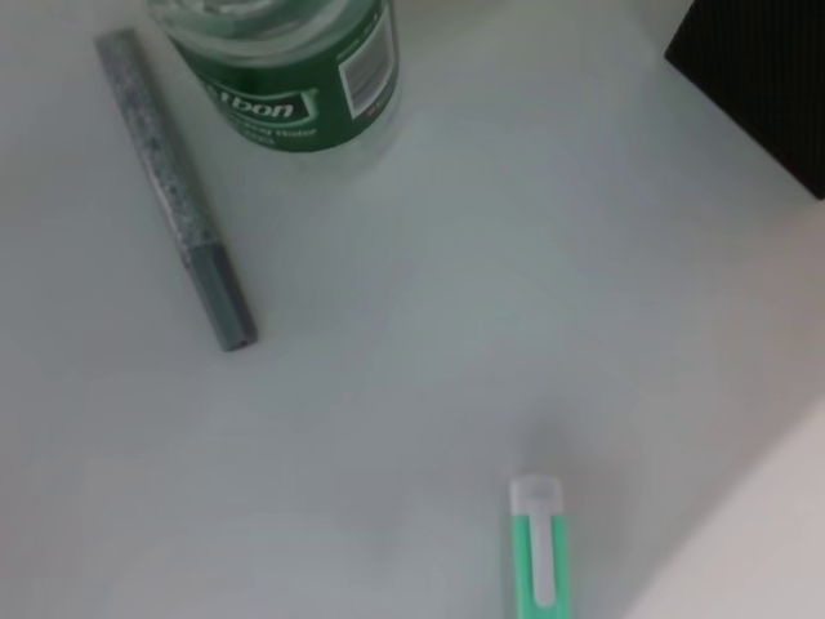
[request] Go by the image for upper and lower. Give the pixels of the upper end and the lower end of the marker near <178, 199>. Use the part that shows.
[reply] <109, 33> and <241, 348>
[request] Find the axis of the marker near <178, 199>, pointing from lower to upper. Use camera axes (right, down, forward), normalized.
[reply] (-0.41, -0.90, 0.14)
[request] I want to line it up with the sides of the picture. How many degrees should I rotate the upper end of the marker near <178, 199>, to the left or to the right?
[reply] Turn it to the right by 23°
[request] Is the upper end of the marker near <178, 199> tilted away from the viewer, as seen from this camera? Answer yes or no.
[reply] Yes
